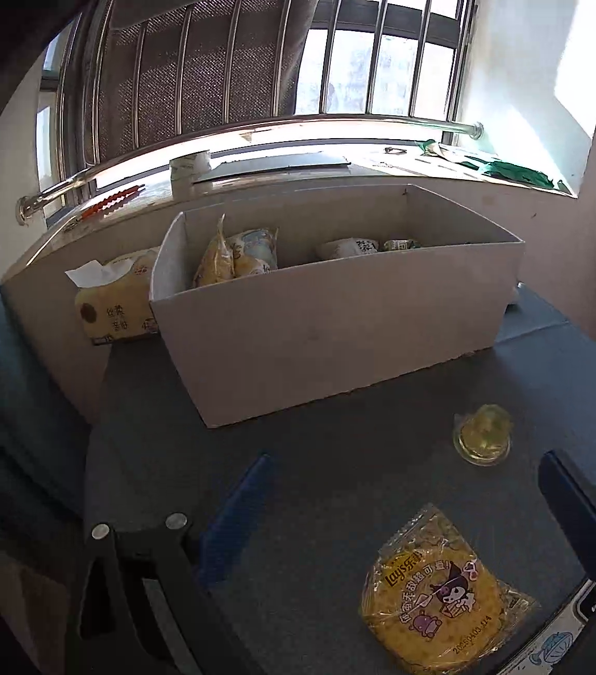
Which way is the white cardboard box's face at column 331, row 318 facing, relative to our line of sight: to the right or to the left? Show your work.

Normal (right, down, forward): [0.23, 0.60, -0.77]
Result: to the right

